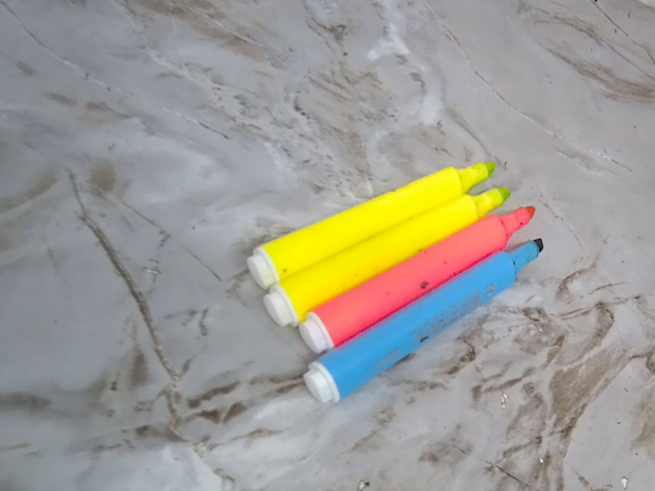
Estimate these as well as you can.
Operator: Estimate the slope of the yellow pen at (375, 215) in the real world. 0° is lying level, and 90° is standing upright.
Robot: 0 deg
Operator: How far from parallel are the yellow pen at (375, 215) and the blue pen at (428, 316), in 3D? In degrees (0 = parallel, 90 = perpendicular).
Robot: 2 deg
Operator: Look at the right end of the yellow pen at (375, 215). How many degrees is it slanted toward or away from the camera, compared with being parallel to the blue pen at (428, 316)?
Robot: 1 deg toward
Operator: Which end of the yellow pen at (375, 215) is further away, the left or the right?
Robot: right
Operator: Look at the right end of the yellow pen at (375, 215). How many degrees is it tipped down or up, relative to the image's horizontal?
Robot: 24 deg up
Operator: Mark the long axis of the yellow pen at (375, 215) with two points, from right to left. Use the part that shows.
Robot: (494, 163) and (250, 271)
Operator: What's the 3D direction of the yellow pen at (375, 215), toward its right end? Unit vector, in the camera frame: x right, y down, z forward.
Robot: x=0.84, y=-0.40, z=0.36
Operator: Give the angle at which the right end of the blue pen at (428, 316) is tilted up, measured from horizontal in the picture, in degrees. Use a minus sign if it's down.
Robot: 33
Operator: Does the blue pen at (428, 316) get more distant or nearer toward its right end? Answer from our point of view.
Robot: more distant
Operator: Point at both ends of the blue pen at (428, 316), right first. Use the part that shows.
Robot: (542, 243) and (311, 392)
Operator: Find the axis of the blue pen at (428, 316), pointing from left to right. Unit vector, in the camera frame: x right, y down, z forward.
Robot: x=0.83, y=-0.42, z=0.38
